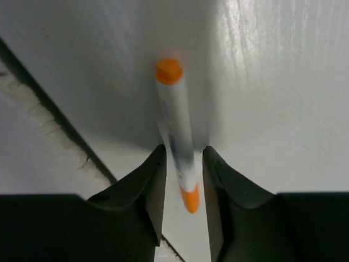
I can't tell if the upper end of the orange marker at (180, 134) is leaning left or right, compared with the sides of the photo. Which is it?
left

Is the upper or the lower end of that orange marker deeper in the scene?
the lower end

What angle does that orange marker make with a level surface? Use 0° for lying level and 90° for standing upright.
1 degree

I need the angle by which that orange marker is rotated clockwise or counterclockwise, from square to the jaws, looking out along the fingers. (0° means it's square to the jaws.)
6 degrees counterclockwise

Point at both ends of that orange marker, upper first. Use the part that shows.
(167, 59) and (193, 213)

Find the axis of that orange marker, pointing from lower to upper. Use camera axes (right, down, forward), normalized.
[-0.13, -0.72, -0.68]

